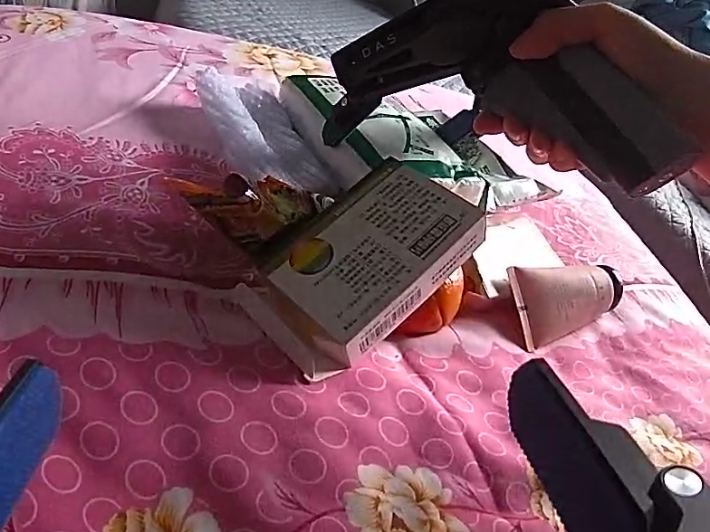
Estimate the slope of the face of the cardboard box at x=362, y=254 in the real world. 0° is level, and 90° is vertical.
33°
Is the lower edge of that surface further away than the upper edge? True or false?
false
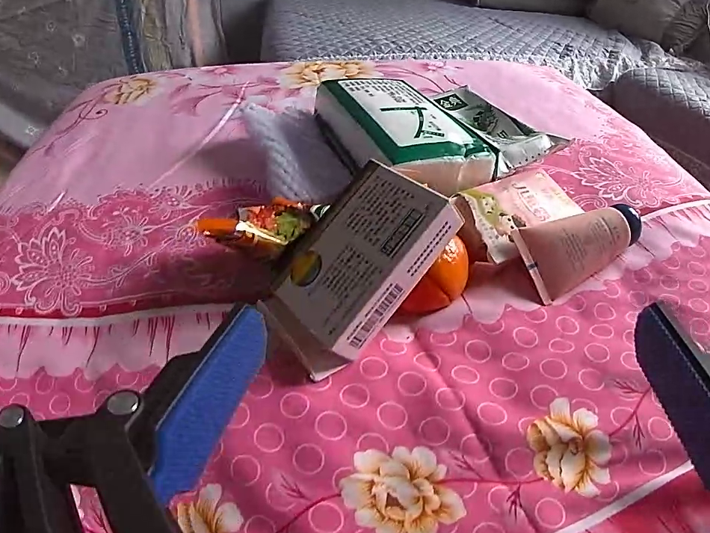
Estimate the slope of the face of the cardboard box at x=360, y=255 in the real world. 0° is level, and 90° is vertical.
33°
